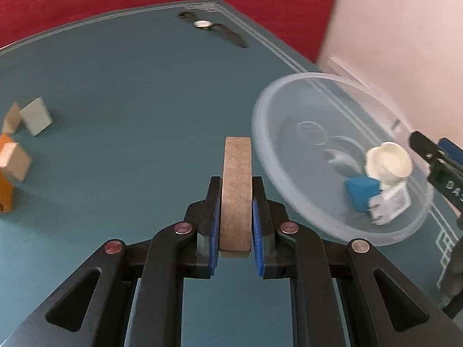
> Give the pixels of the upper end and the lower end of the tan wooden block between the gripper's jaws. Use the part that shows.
(x=238, y=137) and (x=235, y=257)
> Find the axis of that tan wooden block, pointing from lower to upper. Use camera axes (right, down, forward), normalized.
[0.04, -0.87, 0.49]
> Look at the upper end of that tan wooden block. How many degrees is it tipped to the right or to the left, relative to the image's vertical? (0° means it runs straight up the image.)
2 degrees right
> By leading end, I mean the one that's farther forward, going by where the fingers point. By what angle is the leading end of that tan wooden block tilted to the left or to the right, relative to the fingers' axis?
2 degrees right
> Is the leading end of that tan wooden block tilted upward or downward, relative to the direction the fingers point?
up
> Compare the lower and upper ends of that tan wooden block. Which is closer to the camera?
lower
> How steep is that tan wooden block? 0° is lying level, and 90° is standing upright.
2 degrees
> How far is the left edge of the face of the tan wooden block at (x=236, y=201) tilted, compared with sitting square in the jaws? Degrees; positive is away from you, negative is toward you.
-6
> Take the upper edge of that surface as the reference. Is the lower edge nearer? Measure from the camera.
yes
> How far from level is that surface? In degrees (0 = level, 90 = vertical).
2 degrees
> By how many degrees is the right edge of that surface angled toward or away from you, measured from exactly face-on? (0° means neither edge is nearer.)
7 degrees away
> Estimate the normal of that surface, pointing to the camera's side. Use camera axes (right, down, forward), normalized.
[0.10, -0.49, -0.87]
